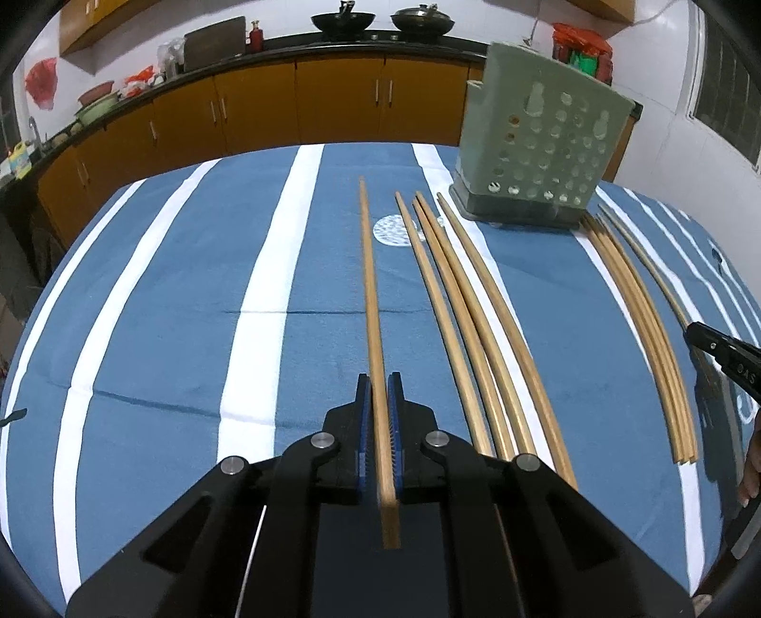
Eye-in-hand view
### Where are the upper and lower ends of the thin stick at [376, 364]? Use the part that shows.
[362, 176] and [392, 549]

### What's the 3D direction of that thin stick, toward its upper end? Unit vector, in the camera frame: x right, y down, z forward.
x=-0.08, y=-0.77, z=0.63

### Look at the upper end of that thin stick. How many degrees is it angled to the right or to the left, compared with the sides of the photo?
left by 5 degrees

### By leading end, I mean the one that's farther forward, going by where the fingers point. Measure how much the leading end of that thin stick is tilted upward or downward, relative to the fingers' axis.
up by 35 degrees

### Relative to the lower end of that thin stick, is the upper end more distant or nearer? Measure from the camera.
more distant

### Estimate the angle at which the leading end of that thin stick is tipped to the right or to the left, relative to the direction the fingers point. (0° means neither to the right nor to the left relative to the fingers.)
left by 5 degrees

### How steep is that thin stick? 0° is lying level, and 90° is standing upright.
2 degrees

